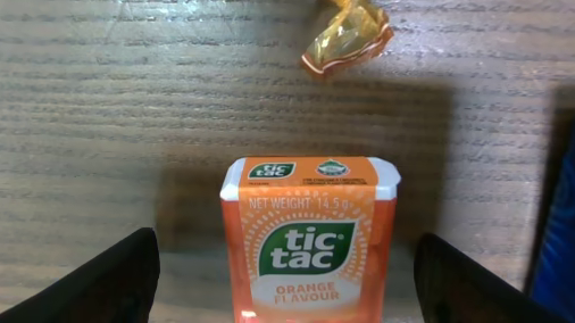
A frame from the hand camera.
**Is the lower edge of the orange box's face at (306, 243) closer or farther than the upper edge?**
farther

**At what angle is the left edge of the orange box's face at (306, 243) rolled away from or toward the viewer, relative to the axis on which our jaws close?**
away by 2°

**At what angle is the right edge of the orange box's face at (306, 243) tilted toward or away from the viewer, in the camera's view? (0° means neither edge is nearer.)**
toward by 3°

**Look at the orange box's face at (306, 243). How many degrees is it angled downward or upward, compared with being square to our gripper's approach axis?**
up by 6°

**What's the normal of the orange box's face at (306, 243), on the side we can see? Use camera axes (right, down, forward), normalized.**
[-0.08, 0.46, -0.89]

